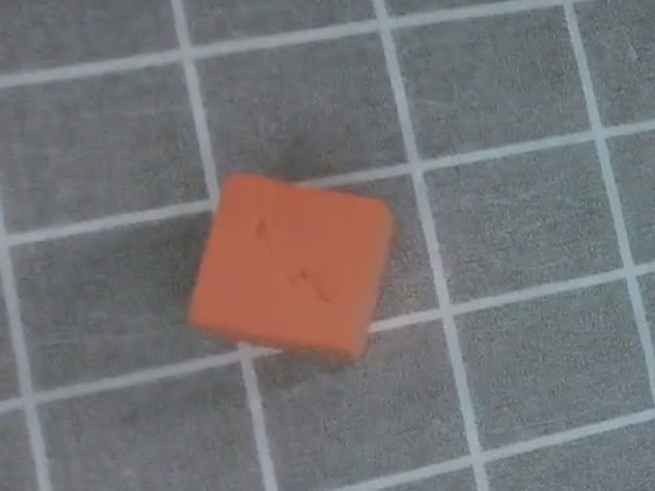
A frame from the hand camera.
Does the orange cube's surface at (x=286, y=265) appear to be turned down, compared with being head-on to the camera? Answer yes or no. no
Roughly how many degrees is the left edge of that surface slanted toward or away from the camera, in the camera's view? away by 6 degrees
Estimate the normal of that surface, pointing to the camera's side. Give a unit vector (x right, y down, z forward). (-0.08, -0.17, -0.98)
